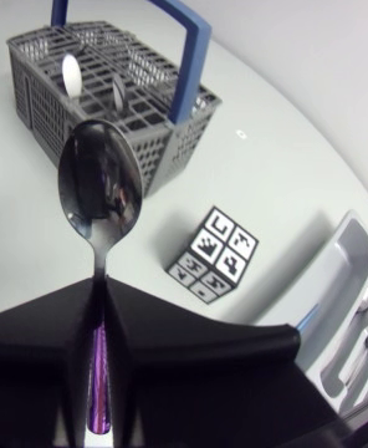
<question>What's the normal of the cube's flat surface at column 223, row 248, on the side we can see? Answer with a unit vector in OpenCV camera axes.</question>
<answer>x=0.35, y=-0.47, z=-0.81</answer>
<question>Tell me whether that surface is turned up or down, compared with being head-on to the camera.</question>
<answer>Up.</answer>
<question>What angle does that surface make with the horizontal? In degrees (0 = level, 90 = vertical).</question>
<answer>0°.</answer>
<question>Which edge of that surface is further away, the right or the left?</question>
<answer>The right edge.</answer>
